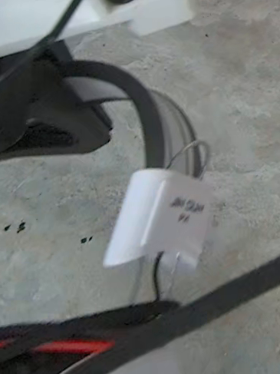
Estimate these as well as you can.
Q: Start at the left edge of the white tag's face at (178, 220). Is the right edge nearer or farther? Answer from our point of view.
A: Farther.
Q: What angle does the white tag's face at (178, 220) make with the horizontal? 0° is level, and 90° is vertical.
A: 68 degrees.
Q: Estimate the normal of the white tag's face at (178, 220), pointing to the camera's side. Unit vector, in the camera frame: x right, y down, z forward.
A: (0.75, 0.09, -0.65)
